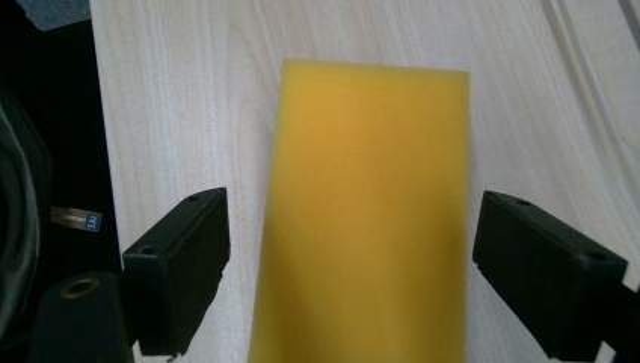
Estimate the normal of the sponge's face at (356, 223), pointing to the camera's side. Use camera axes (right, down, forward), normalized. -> (-0.02, -0.15, -0.99)
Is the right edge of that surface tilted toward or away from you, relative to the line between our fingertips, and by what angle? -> Toward by 2°.
